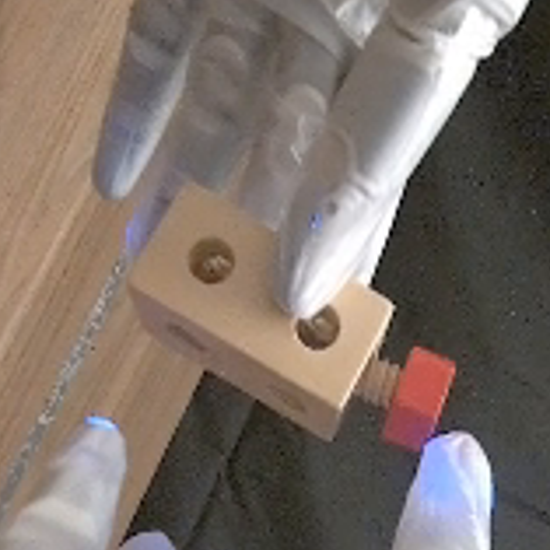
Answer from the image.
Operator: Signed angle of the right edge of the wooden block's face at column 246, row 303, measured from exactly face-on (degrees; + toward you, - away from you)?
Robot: 0
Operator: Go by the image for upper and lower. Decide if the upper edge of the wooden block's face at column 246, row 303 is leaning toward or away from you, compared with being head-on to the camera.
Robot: away from me
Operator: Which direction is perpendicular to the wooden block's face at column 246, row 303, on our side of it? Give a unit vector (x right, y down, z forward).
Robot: (0.03, -0.49, -0.87)
